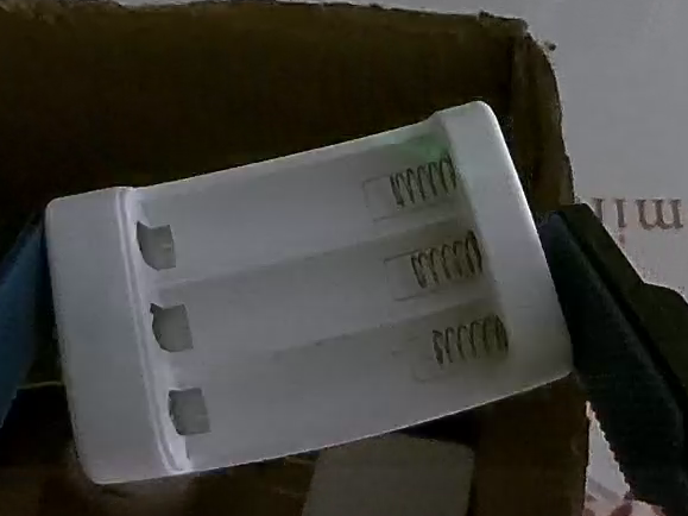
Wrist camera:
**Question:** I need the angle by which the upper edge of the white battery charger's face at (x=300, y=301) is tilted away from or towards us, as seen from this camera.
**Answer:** Away from us by 10°.

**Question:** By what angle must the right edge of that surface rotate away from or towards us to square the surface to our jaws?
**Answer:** Turn it away from us by 3°.

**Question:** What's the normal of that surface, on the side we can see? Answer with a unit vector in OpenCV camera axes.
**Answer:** x=0.01, y=-0.23, z=-0.97

